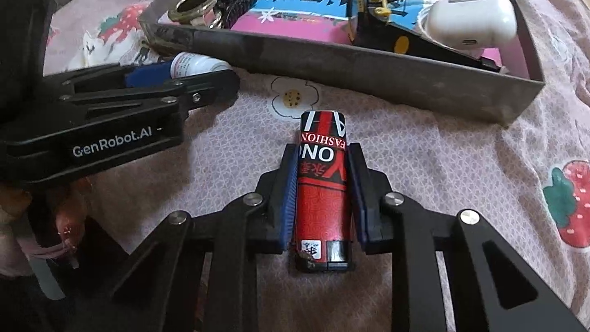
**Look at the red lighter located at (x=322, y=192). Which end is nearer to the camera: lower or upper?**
The lower end

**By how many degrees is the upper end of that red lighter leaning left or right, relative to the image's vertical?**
Right by 2 degrees

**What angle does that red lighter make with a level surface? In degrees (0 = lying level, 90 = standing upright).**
10 degrees

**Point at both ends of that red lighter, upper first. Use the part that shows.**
(x=325, y=110) and (x=319, y=272)

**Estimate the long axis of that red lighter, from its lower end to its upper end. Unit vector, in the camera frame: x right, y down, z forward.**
[0.10, -0.89, 0.44]

